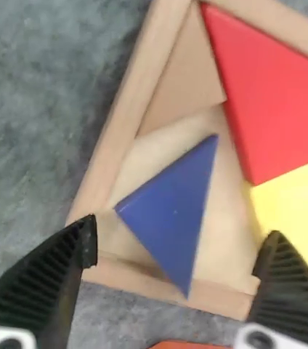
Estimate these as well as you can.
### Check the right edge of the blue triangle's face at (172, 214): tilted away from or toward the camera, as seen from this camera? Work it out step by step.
Normal (right, down, forward): (0.21, 0.31, -0.93)
Result: away

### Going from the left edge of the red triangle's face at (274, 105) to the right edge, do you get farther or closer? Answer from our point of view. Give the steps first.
Normal (right, down, forward): (0.24, 0.32, -0.92)
Result: farther

